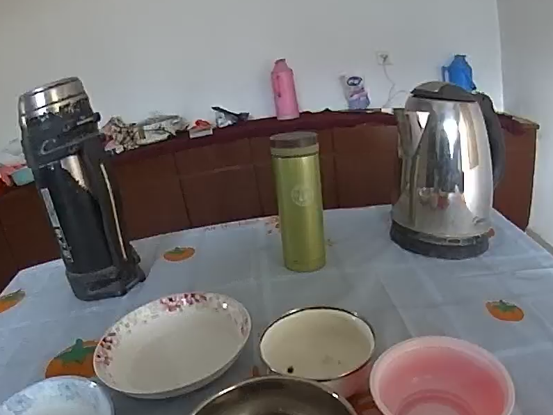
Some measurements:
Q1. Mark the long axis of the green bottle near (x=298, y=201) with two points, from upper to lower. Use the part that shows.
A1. (x=291, y=131) and (x=304, y=271)

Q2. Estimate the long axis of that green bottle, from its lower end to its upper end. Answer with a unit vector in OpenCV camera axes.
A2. x=-0.11, y=-0.94, z=-0.31

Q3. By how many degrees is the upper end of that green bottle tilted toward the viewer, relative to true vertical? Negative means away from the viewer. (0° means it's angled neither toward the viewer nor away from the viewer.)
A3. 0

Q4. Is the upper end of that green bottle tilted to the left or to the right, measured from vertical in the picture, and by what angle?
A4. 5 degrees to the left

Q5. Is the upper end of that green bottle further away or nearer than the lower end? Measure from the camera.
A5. nearer

